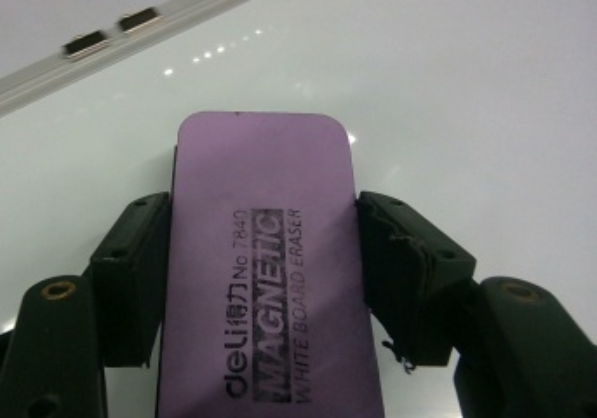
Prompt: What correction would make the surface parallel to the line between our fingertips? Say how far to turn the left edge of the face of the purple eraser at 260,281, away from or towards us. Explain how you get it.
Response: Normal (right, down, forward): [0.19, -0.41, -0.89]
Line between the fingertips: [0.98, 0.00, 0.18]
Result: turn it 2° away from us

